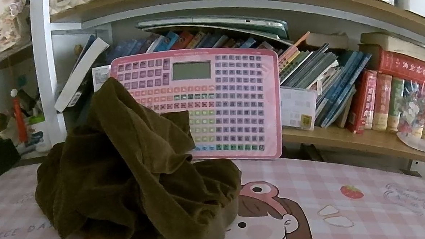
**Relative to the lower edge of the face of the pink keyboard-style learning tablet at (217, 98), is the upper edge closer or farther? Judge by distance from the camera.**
Farther

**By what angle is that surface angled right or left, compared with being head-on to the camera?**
Left by 1 degree

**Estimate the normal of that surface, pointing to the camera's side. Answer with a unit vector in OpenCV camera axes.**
(-0.03, -0.22, -0.97)

